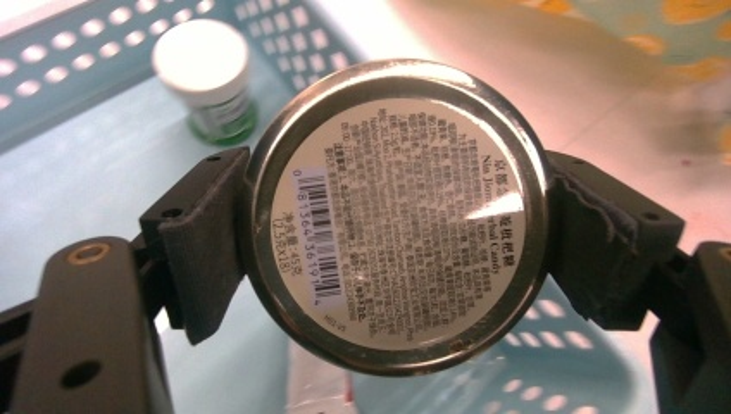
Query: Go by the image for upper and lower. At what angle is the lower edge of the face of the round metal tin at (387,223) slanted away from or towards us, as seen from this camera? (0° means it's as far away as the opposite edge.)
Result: Away from us by 7 degrees
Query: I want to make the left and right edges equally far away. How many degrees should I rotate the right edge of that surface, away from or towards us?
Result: Turn it towards us by 4 degrees
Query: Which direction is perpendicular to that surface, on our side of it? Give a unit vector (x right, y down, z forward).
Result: x=0.01, y=0.08, z=-1.00
